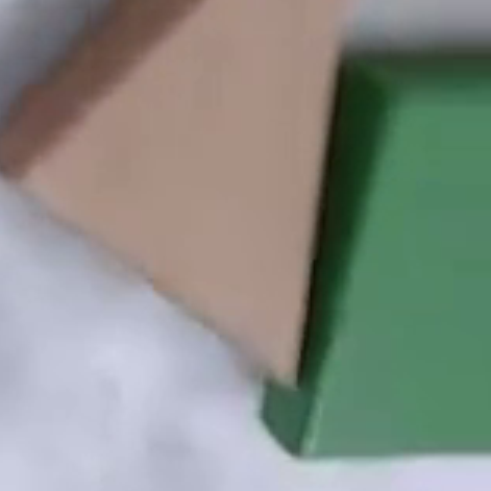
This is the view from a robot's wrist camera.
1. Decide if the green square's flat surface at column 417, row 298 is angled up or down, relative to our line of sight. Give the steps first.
Normal (right, down, forward): x=0.38, y=0.49, z=-0.78
Result: Down
